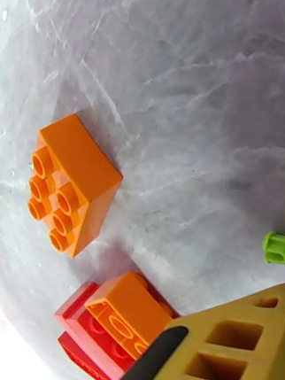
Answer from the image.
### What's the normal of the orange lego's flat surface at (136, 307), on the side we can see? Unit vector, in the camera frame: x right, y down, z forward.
[0.49, -0.42, -0.77]

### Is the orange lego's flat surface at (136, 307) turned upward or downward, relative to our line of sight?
Up

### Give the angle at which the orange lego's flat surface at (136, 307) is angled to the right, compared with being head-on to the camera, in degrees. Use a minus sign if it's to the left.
26

